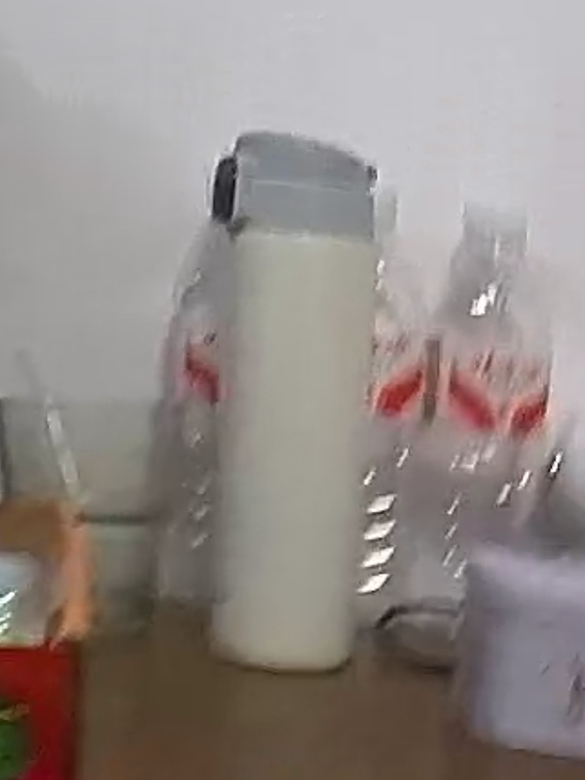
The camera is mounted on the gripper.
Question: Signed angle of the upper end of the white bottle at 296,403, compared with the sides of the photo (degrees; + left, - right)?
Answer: -3

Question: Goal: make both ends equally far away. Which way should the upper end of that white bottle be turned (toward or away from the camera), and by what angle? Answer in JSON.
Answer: {"turn": "away", "degrees": 3}

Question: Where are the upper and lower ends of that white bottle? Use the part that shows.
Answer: 303,140 and 279,670

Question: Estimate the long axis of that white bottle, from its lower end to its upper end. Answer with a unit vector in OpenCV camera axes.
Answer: x=0.07, y=-1.00, z=-0.05

